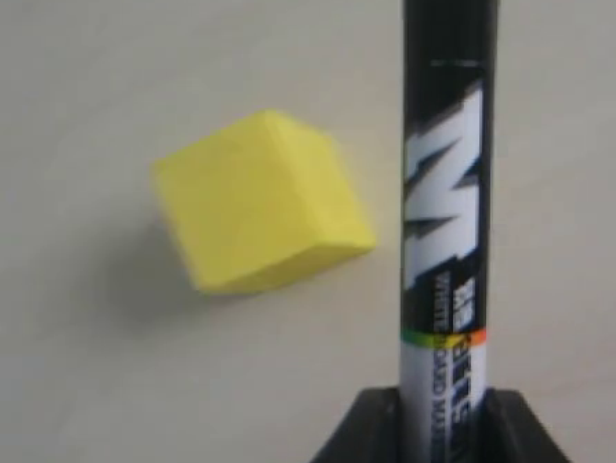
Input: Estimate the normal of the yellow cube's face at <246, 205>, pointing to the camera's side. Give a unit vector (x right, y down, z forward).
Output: [-0.42, -0.07, -0.90]
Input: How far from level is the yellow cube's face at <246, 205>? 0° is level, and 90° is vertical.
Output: 1 degree.
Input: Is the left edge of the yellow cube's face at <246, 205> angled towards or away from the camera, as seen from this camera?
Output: Away from the camera.
